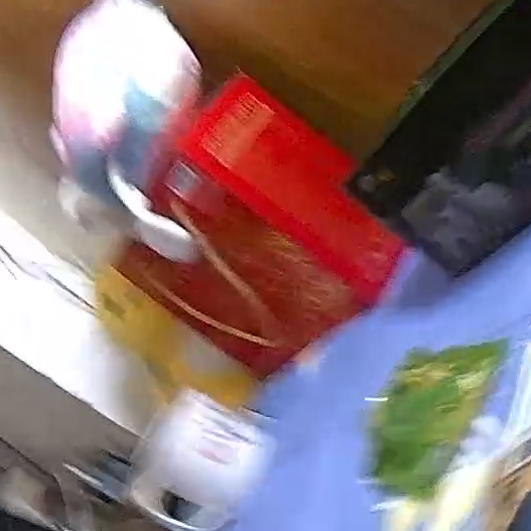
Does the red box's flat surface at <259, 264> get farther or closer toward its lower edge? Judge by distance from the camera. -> farther
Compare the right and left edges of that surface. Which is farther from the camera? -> left
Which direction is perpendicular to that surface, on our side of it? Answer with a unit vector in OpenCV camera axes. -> [-0.44, 0.68, -0.59]
